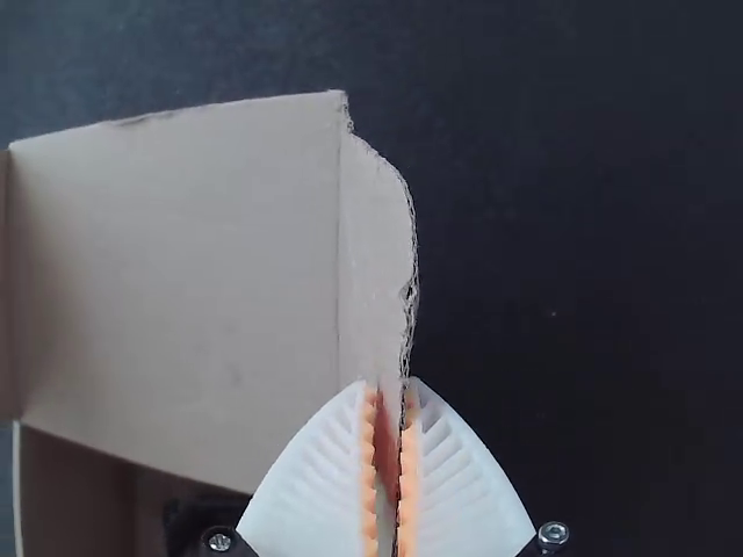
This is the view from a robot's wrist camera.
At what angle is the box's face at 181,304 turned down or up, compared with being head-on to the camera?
Down by 7 degrees.
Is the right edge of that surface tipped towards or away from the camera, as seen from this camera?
Towards the camera.
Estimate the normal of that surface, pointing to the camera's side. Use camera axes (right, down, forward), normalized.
x=-0.36, y=0.06, z=-0.93
